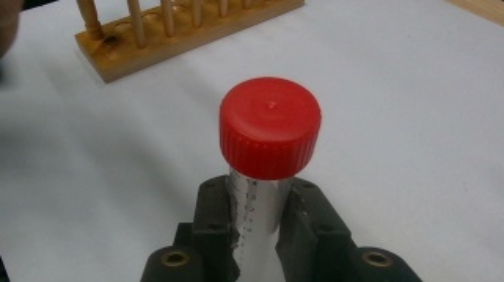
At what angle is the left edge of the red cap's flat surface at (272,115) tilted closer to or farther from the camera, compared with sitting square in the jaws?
0 degrees.
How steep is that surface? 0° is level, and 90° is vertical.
1 degree.
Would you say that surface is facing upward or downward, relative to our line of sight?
Upward.
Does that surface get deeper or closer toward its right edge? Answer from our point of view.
Deeper.
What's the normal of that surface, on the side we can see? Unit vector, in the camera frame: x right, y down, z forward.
[0.08, -0.68, -0.73]
